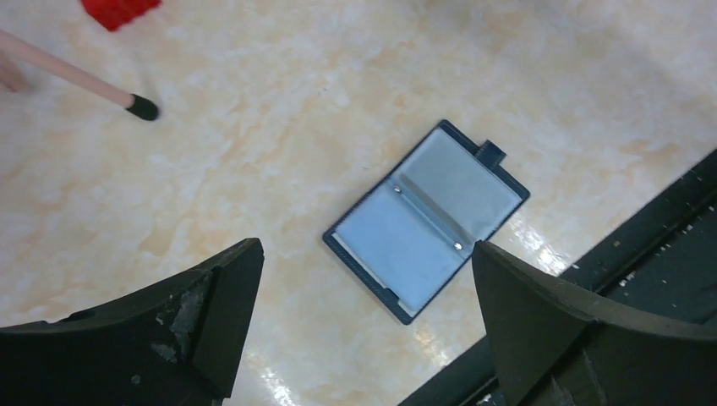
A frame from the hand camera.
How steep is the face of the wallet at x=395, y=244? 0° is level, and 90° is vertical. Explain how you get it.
Normal (right, down, forward): x=0.00, y=-0.17, z=-0.98
Up: x=-0.08, y=-0.17, z=-0.98
Result: 5°
